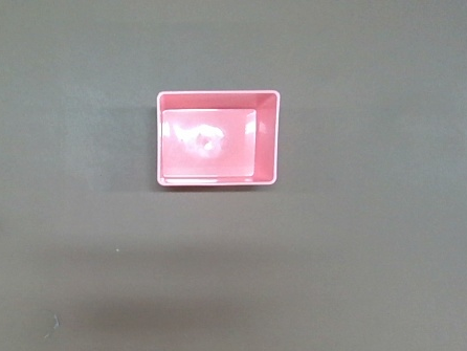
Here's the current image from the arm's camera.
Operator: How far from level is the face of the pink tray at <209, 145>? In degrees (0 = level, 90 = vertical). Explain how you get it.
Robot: Normal (right, down, forward): x=0.22, y=0.01, z=-0.98
Up: x=0.22, y=-0.01, z=-0.98
Result: 1°
